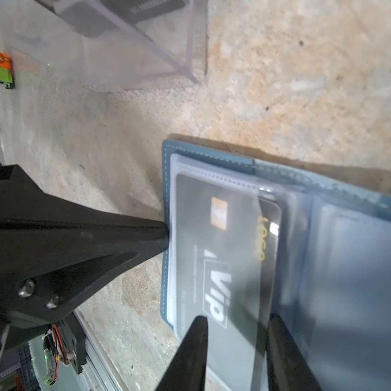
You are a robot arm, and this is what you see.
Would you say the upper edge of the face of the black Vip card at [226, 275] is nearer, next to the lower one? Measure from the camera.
Yes

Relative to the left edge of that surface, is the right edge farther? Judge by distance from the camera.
No

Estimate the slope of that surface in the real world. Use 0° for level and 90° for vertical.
6 degrees

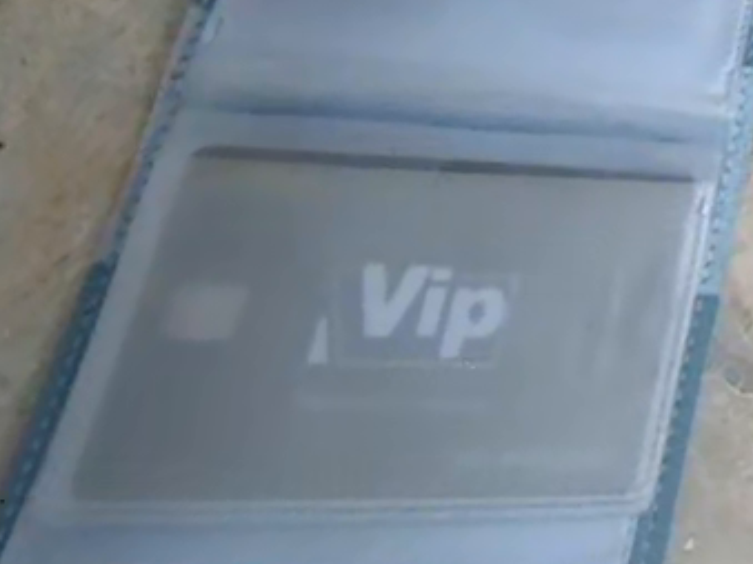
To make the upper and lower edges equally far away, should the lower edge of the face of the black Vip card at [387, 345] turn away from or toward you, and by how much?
Turn it 4 degrees away from me

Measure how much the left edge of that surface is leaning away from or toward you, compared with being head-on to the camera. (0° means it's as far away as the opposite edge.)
8 degrees away

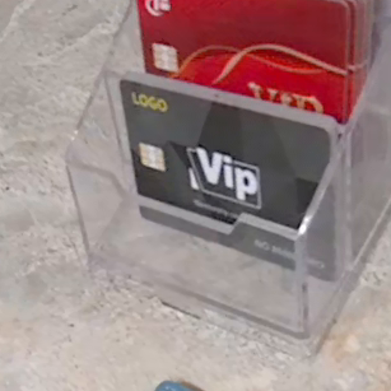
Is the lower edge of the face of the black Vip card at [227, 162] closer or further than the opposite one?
Further

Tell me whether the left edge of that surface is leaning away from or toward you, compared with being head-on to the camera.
Away

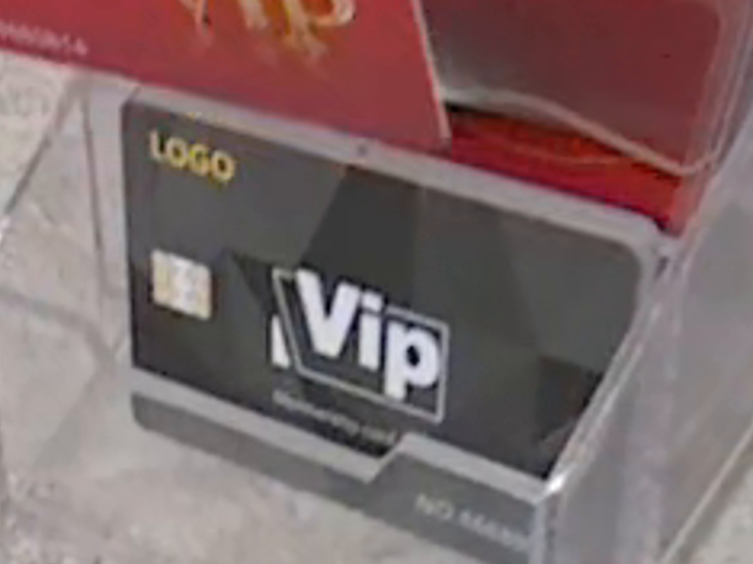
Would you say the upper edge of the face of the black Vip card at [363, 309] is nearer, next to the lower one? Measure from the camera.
Yes

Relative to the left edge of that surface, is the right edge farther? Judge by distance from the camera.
No

